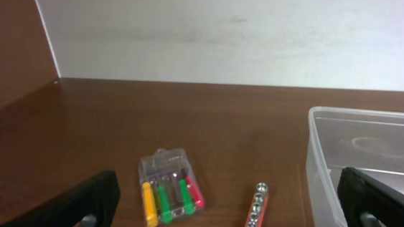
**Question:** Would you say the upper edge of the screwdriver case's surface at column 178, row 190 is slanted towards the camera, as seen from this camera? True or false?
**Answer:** False.

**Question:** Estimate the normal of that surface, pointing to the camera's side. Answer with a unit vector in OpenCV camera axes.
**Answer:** [-0.11, -0.86, -0.50]

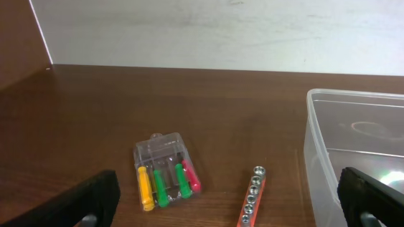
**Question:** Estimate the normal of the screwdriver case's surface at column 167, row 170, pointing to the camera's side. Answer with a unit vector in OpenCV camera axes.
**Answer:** [-0.13, -0.80, -0.59]

